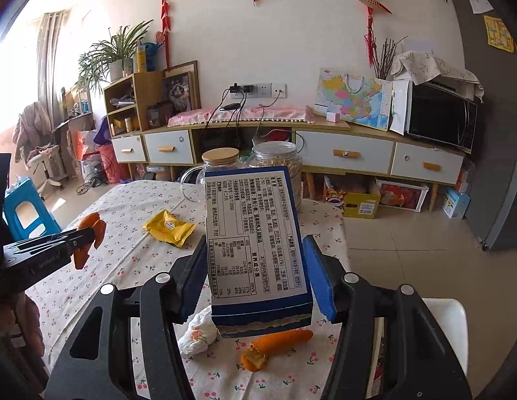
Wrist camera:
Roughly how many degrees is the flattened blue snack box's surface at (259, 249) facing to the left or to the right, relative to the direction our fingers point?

to the right by 2°

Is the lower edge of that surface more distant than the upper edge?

no

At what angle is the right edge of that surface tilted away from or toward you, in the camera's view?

away from me by 2°

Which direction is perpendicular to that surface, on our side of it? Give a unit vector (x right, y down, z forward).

x=0.03, y=-0.45, z=-0.89

